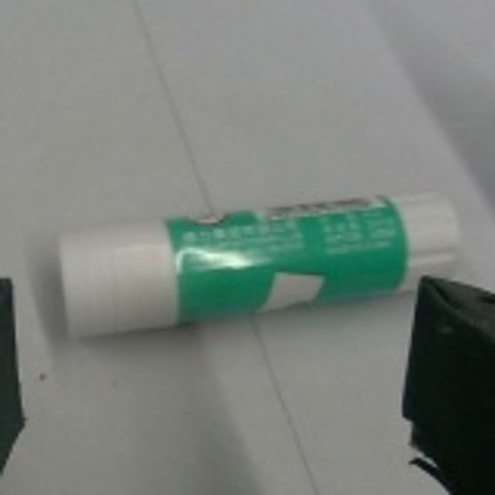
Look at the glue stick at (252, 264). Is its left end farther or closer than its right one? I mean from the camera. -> Closer
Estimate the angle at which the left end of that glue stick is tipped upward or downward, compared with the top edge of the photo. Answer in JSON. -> {"direction": "down", "degrees": 9}
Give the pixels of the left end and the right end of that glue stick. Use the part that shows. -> (63, 293) and (456, 231)
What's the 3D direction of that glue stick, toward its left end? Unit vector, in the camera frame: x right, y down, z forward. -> [-0.95, 0.14, -0.27]
